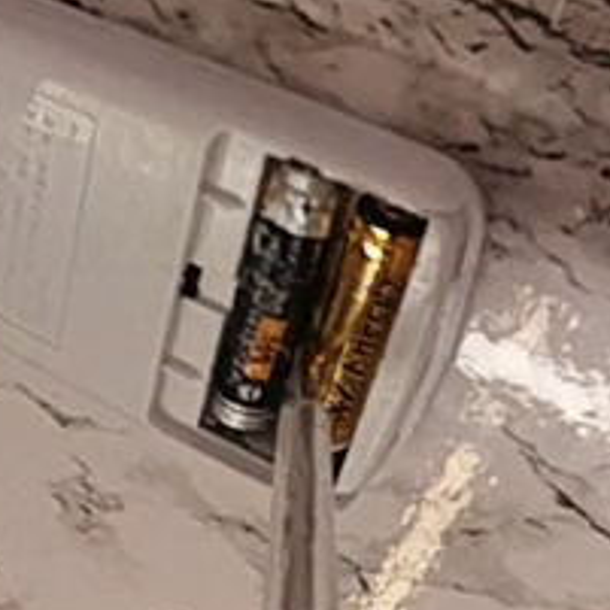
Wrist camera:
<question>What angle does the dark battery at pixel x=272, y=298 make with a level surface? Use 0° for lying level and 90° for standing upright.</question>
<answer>0°</answer>
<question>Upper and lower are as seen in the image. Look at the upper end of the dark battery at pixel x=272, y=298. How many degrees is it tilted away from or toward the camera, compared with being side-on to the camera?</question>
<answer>toward the camera by 30°</answer>
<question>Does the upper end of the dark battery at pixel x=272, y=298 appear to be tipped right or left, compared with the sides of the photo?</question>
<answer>right</answer>
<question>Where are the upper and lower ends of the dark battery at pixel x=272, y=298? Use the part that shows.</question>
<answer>x=309, y=165 and x=235, y=432</answer>
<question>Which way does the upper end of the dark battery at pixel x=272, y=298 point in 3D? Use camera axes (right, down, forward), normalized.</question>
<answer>x=0.25, y=-0.84, z=-0.48</answer>
